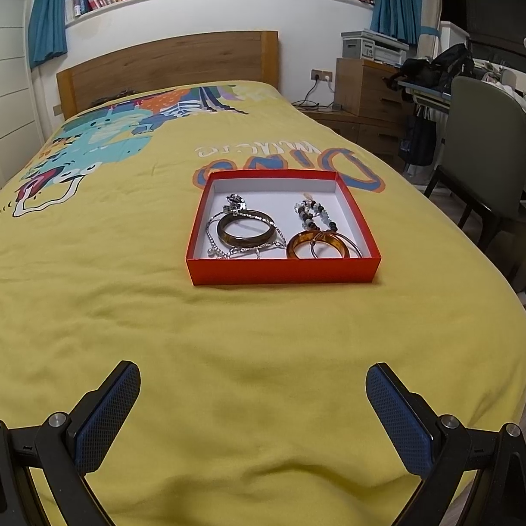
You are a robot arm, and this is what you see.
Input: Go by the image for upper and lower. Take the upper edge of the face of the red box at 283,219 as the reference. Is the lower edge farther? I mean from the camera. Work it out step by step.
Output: Normal (right, down, forward): [0.01, -0.70, -0.71]
Result: No.
